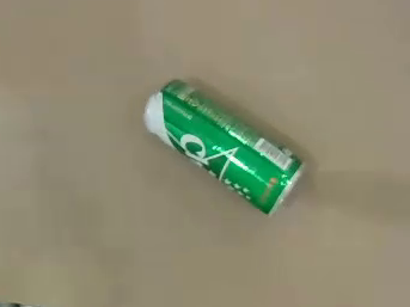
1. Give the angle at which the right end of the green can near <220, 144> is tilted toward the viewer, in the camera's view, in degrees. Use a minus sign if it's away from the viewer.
14
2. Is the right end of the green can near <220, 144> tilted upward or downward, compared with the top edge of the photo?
downward
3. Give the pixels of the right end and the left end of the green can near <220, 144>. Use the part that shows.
<289, 194> and <150, 97>
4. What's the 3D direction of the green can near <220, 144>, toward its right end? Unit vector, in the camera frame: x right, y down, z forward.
[0.80, 0.55, -0.24]
